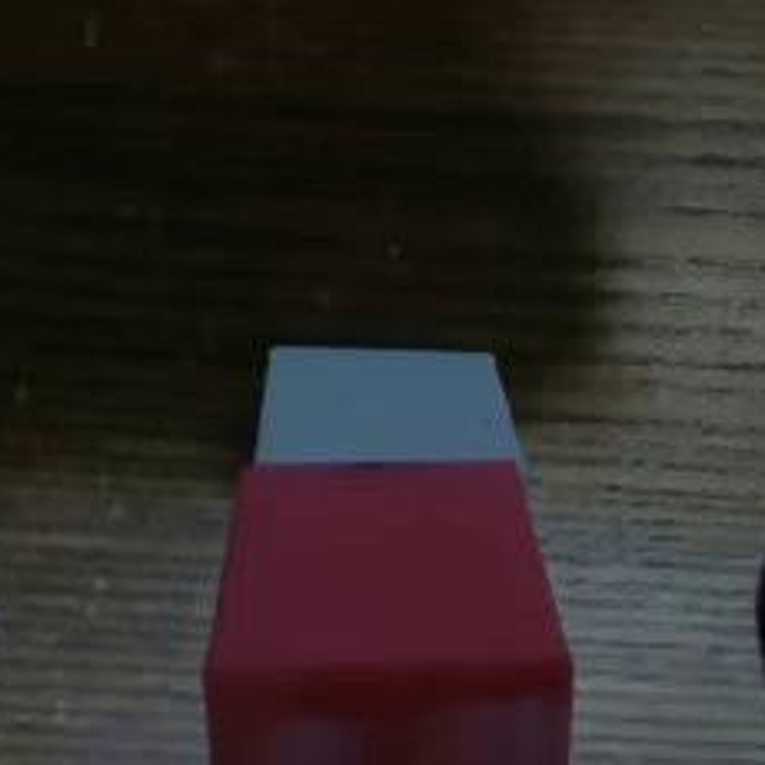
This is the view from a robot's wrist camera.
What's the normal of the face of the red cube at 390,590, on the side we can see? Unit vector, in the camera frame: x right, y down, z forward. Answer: x=0.02, y=-0.88, z=-0.47
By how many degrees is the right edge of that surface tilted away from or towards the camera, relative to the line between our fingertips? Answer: Towards the camera by 1°
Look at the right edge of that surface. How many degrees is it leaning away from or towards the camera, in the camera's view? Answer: Away from the camera by 2°
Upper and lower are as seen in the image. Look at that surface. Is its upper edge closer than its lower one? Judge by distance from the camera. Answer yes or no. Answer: No
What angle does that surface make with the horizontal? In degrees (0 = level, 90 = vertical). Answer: 87°
